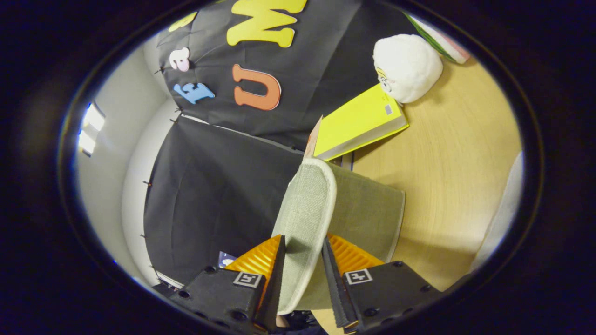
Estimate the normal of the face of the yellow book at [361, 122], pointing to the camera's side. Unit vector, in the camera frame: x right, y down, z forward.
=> [-0.83, -0.35, -0.43]
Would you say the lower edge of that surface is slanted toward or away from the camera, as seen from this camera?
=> toward
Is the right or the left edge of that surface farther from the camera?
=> left
